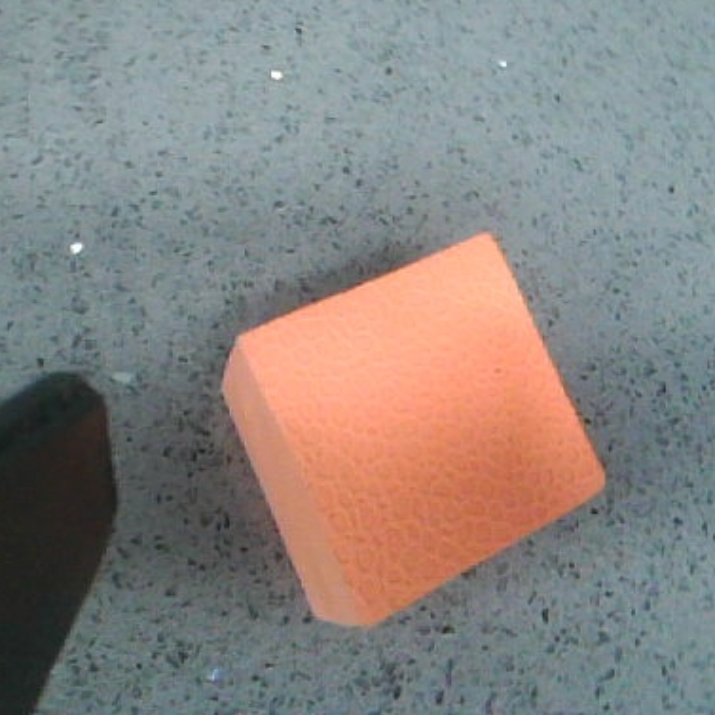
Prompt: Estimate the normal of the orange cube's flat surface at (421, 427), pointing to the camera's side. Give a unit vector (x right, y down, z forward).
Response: x=0.18, y=-0.21, z=-0.96

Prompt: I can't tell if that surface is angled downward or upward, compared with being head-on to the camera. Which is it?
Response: Upward

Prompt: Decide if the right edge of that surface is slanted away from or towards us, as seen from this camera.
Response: Away from us

